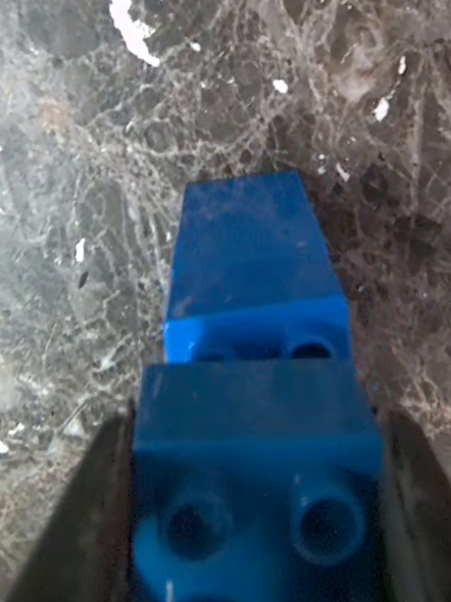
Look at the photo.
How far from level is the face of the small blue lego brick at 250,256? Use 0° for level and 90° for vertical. 89 deg
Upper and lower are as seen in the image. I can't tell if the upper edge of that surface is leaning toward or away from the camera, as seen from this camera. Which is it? Away
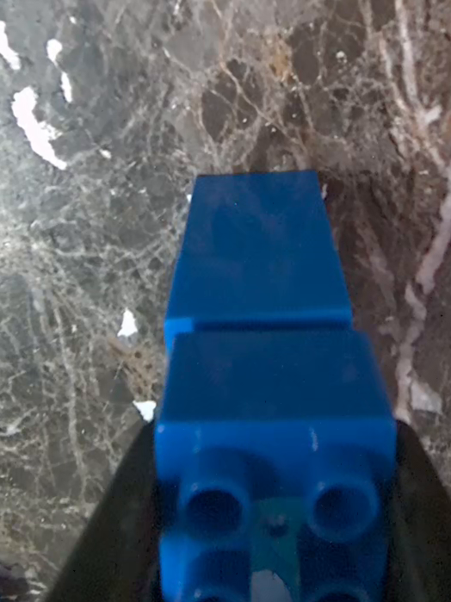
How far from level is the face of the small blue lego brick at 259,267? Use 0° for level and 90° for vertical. 89 deg
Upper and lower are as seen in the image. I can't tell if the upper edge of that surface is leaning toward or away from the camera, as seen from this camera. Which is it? Away
